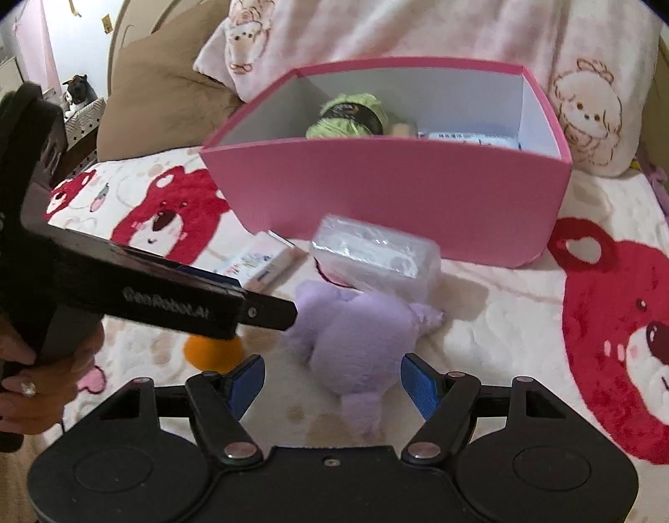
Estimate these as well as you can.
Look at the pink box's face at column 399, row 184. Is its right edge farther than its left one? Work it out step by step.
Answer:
Normal (right, down, forward): x=-0.33, y=0.78, z=-0.53
Result: No
